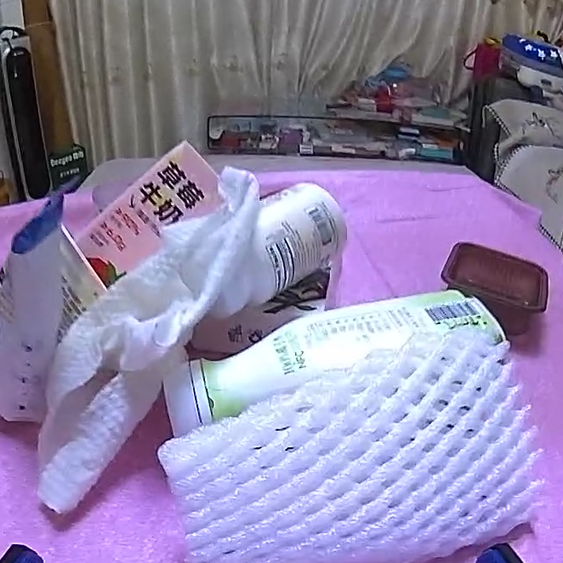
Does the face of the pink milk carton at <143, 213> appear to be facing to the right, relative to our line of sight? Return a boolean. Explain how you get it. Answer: Normal (right, down, forward): [0.43, -0.06, -0.90]
Result: True
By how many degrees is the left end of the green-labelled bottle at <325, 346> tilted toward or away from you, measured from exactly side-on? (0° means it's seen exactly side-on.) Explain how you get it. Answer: Ends: left <162, 407>; right <487, 287>
Axis, right to left (right, down, forward): [-0.92, 0.32, -0.22]
Result: Toward by 16°
